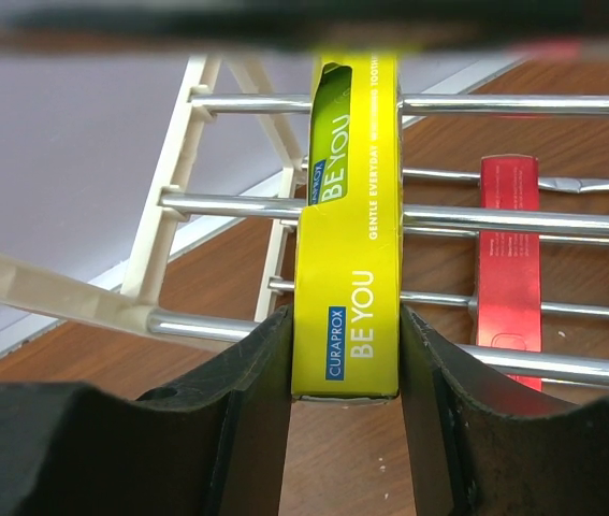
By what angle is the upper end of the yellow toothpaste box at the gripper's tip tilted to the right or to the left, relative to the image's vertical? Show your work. Ends: upper [354, 54]; lower [346, 400]
Result: 1 degree right
